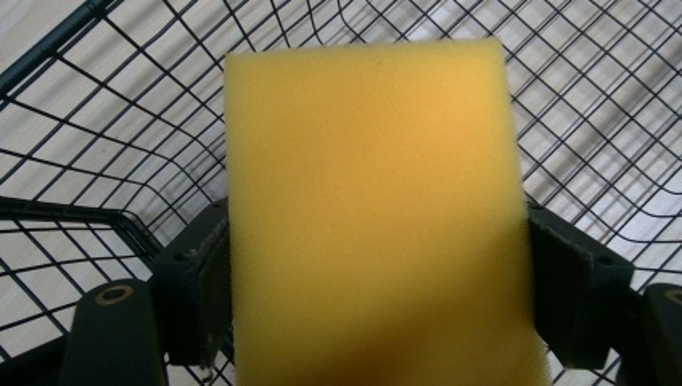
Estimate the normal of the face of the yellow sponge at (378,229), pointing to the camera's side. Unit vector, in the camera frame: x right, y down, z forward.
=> (0.03, -0.08, -1.00)
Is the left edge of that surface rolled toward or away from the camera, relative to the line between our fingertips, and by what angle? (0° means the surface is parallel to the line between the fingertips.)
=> 2° toward the camera.
